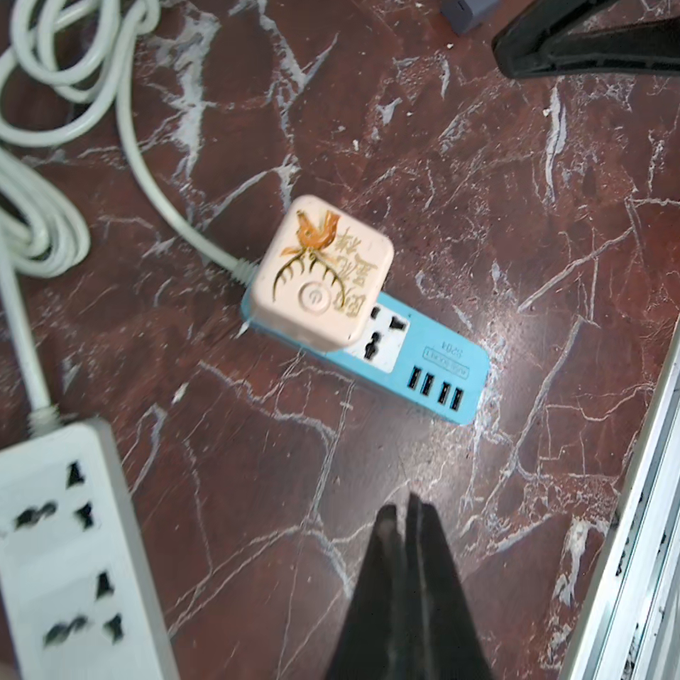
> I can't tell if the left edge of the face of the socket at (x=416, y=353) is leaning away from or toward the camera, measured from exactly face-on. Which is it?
toward the camera
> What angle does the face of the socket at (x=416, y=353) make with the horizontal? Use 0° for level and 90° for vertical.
0°
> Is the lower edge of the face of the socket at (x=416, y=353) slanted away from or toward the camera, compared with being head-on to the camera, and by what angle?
toward the camera by 3°
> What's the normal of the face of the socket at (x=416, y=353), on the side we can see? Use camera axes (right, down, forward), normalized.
x=0.21, y=-0.07, z=-0.97
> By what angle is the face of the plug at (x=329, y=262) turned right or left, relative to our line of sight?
right by 12°
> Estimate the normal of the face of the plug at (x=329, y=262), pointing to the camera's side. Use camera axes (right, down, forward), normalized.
x=0.22, y=-0.07, z=-0.97
